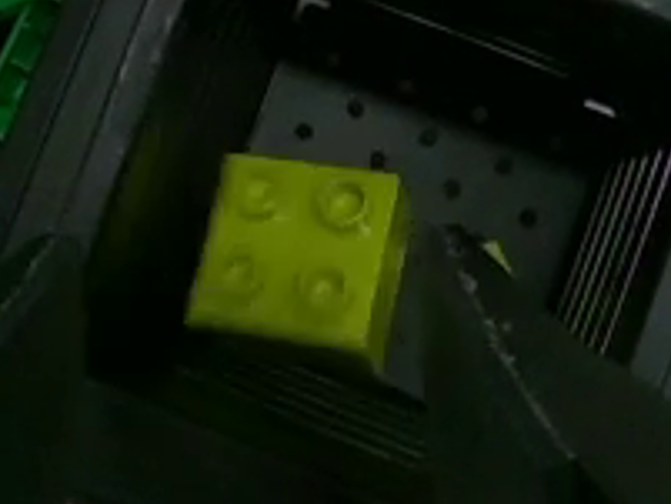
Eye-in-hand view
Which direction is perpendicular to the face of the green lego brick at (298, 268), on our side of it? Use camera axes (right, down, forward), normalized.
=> x=-0.10, y=-0.09, z=-0.99
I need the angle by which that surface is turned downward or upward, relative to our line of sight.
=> 5 degrees up.
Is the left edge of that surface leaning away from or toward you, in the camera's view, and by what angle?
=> 7 degrees away.
